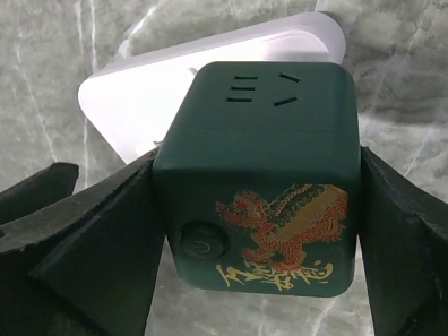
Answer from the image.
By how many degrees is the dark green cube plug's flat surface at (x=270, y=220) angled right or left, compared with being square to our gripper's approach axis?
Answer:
5° left
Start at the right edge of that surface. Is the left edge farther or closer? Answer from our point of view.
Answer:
farther
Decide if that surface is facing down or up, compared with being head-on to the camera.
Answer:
down
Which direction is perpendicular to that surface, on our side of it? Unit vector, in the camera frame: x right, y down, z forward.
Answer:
[-0.18, 0.63, -0.75]
